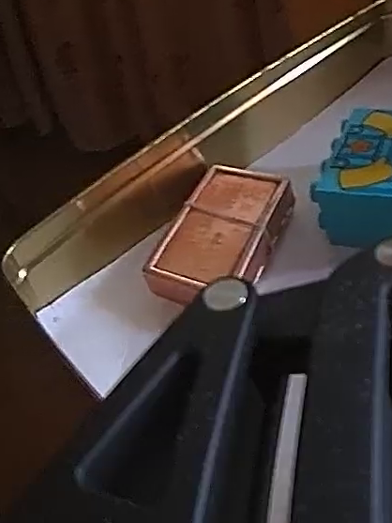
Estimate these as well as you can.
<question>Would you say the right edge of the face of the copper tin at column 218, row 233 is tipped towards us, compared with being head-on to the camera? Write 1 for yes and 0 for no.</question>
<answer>1</answer>
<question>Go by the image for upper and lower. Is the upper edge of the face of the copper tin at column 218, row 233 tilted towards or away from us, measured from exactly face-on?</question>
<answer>away from us</answer>
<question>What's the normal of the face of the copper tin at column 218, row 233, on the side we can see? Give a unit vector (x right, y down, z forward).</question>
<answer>(-0.27, -0.67, -0.69)</answer>
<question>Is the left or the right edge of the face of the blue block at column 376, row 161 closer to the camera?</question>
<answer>the right edge</answer>
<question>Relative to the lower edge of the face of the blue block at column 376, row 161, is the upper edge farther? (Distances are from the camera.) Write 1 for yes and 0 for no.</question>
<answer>1</answer>
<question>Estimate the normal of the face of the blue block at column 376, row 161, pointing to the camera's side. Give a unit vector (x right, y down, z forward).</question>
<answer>(-0.33, -0.67, -0.66)</answer>
